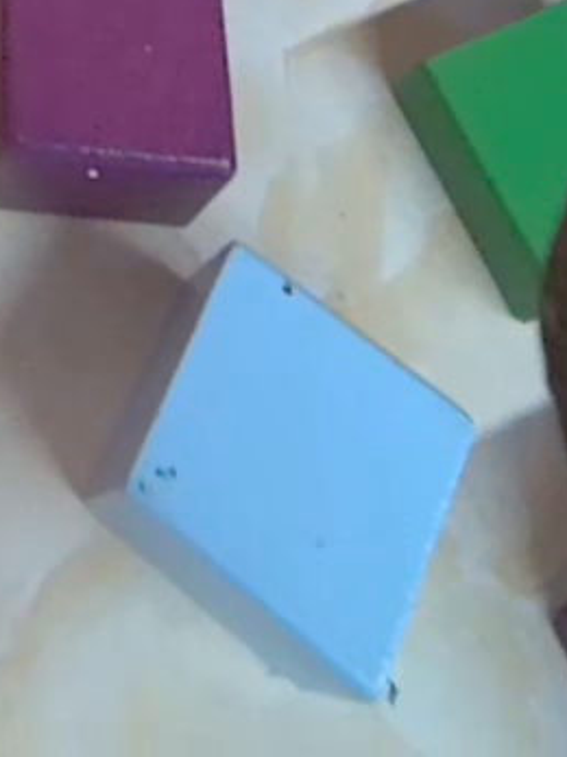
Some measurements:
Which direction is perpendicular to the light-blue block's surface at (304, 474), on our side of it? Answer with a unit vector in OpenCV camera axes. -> (0.25, -0.11, -0.96)
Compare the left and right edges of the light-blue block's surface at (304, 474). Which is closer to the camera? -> left
